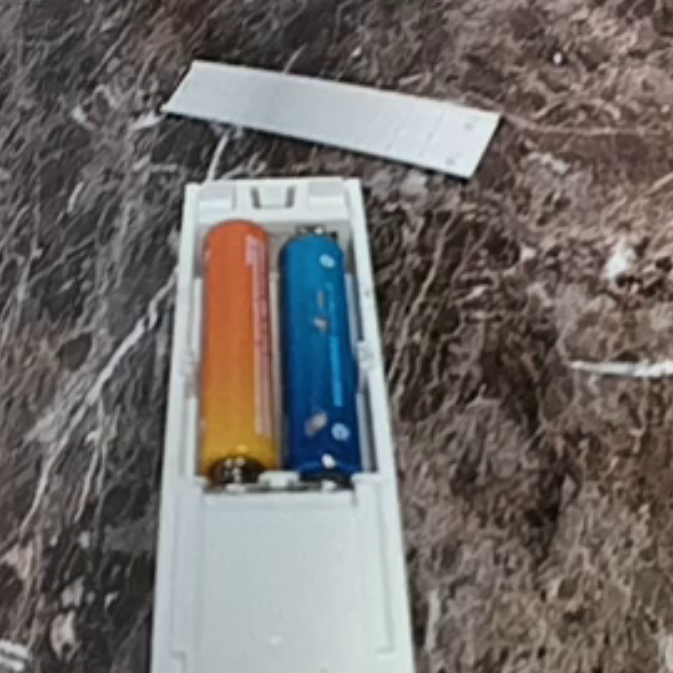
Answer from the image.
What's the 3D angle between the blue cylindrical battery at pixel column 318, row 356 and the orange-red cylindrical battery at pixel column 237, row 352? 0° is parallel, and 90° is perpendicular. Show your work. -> Ends: upper column 313, row 233; lower column 322, row 480
Axis, lower to upper (right, down, forward): x=-0.04, y=-0.76, z=0.65
Other ends: upper column 239, row 222; lower column 235, row 482
Other axis, lower to upper: x=-0.06, y=-0.76, z=0.65
Result: 1 degree.
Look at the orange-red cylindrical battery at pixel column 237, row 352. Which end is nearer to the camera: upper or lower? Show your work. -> Ends: lower column 235, row 482; upper column 239, row 222
Axis, upper to lower (right, down, forward): x=0.06, y=0.76, z=-0.65
Result: The lower end.
